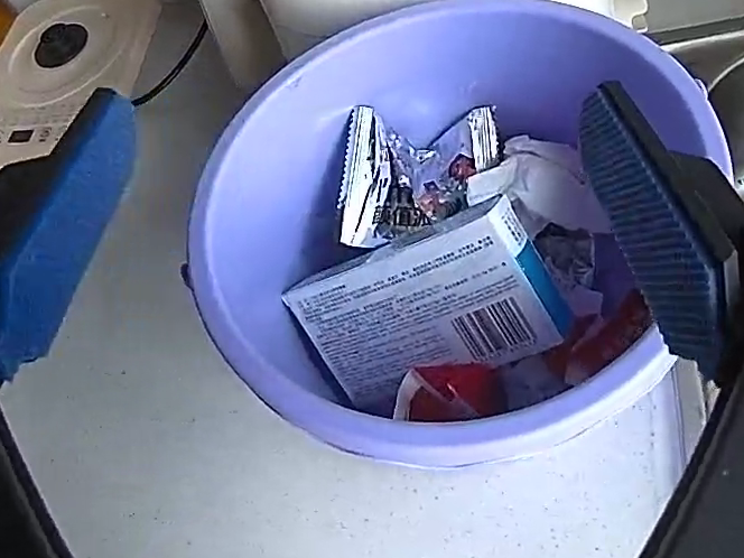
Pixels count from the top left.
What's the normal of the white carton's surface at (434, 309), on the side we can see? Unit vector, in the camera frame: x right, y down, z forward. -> (-0.40, 0.41, -0.82)
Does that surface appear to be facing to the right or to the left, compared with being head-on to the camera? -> Left.
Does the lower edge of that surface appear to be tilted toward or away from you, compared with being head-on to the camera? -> Away.
